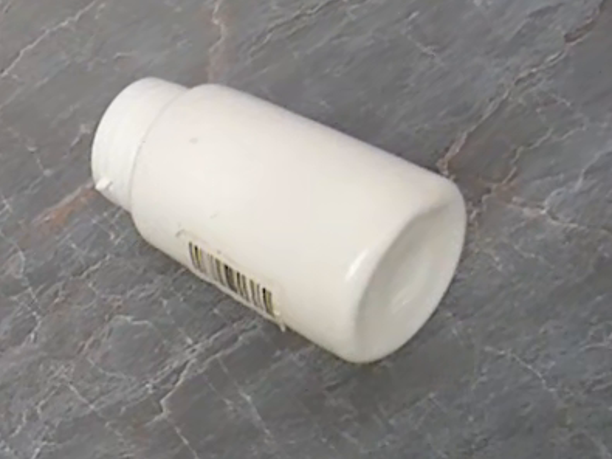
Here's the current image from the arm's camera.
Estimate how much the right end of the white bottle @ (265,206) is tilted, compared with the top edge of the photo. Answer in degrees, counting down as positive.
30
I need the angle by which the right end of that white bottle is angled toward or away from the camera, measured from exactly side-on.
34 deg toward
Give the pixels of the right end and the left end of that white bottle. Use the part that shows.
(436,305) and (104,113)
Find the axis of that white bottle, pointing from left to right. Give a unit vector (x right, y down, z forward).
x=0.74, y=0.43, z=-0.51
